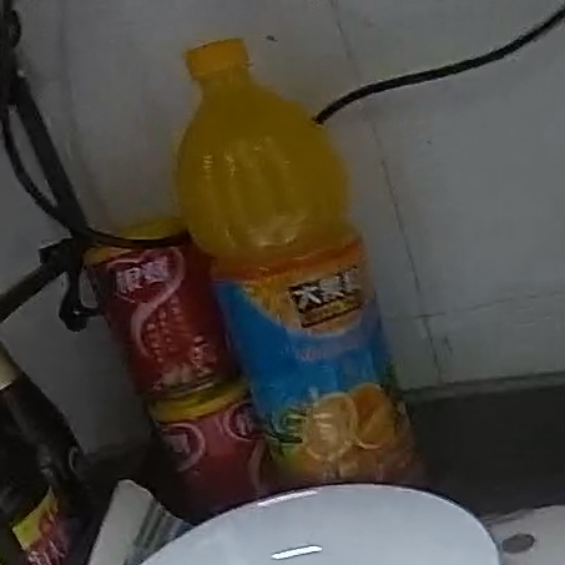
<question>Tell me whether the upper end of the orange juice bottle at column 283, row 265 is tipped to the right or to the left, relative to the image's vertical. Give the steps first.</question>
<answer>Ends: upper column 210, row 42; lower column 352, row 495
Result: To the left.</answer>
